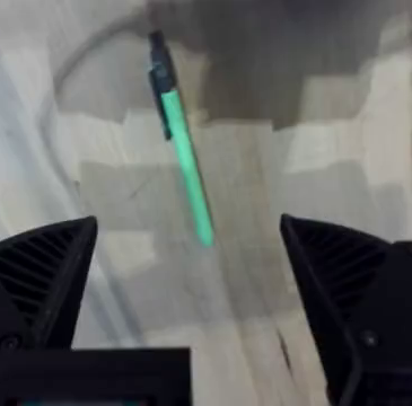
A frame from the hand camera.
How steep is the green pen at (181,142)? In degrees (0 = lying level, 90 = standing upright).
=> 0 deg.
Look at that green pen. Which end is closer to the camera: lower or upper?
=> Upper.
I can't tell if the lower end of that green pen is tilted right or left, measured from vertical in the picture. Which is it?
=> Right.
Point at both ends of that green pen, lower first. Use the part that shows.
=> (210,245) and (149,33)
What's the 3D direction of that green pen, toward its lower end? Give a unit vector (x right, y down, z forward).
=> [0.24, 0.86, 0.46]
